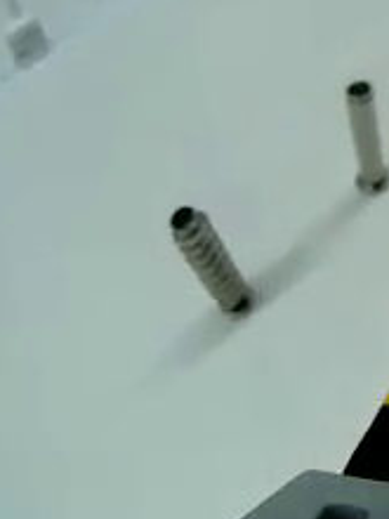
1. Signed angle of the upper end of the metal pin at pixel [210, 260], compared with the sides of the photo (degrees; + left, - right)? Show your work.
Ends: upper [178, 209]; lower [244, 309]
Result: 34
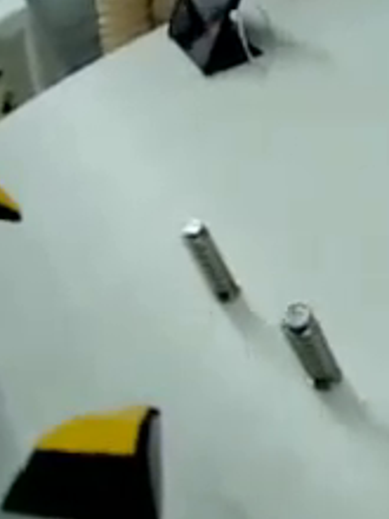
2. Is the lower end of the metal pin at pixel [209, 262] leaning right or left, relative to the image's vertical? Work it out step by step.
Ends: lower [231, 299]; upper [188, 223]
Result: right
